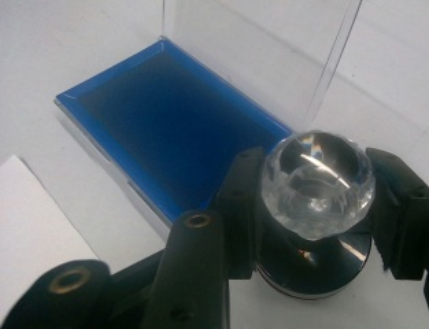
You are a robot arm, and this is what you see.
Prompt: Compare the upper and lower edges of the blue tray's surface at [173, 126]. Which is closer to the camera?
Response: lower

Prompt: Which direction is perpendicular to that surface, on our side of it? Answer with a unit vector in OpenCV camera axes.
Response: x=-0.19, y=-0.52, z=-0.84

